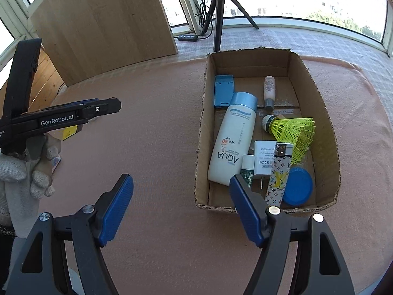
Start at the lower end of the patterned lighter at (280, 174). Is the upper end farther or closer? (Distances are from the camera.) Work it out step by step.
Ends: upper (285, 142); lower (271, 206)
Axis, lower to upper (right, down, forward): [0.13, -0.99, -0.10]
Result: closer
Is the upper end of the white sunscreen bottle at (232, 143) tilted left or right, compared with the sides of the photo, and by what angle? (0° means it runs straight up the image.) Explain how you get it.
Ends: upper (245, 103); lower (216, 183)
Result: 19° right
